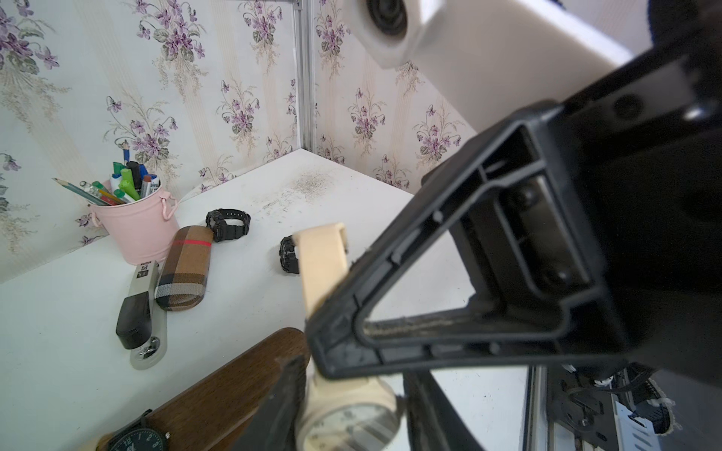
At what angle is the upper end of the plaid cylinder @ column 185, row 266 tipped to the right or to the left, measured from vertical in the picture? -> 14 degrees to the right
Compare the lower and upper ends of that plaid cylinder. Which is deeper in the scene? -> the upper end
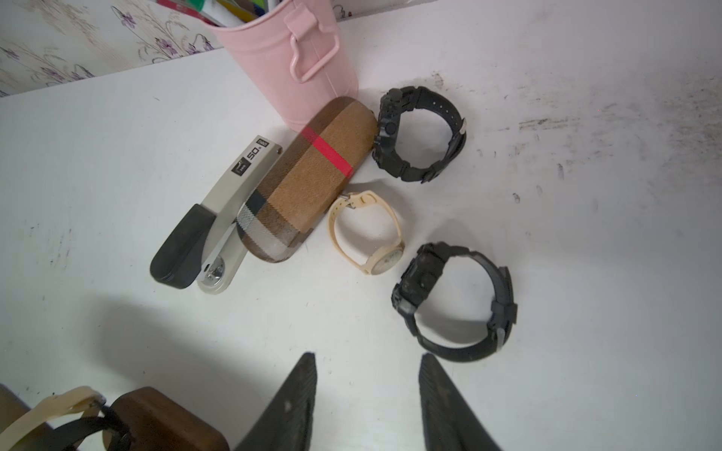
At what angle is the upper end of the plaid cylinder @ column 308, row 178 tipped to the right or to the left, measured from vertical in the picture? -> 36 degrees to the right
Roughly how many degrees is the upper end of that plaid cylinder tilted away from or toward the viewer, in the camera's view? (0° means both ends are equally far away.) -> 1 degree away from the viewer
